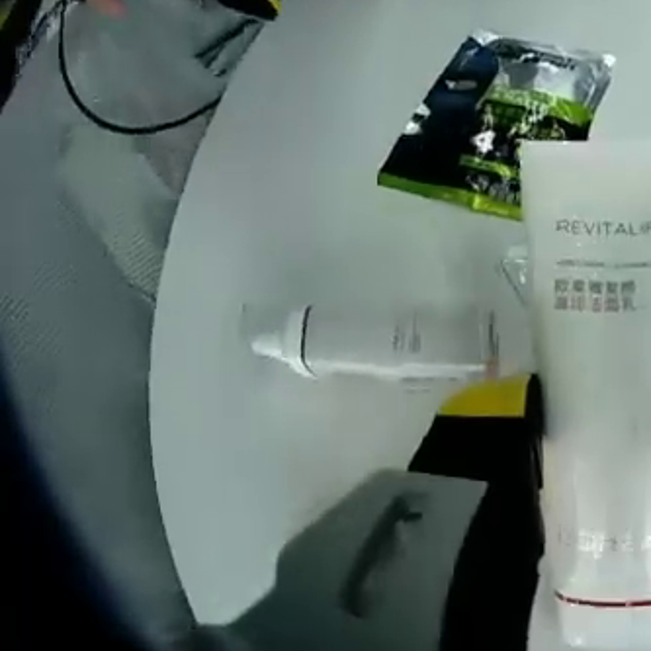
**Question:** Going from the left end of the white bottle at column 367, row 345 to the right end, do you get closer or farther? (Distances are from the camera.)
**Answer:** closer

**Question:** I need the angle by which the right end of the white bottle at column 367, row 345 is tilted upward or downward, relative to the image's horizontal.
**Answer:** down by 3 degrees

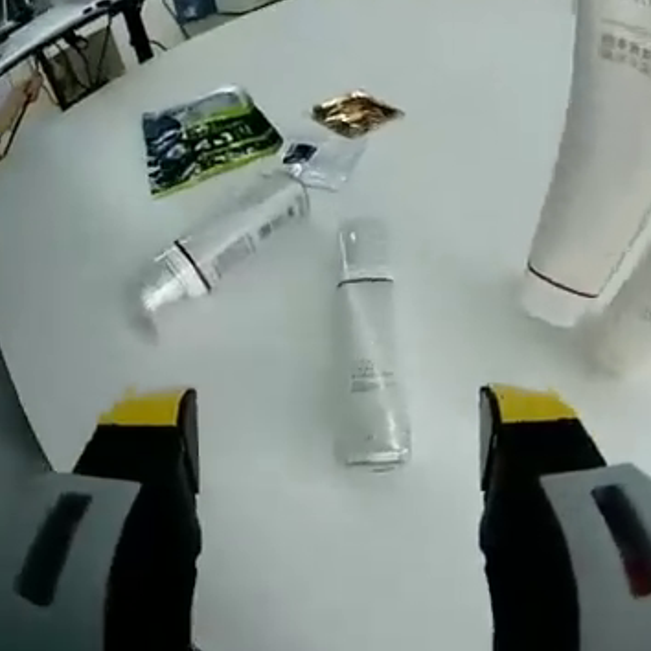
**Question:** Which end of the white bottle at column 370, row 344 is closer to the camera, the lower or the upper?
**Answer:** lower

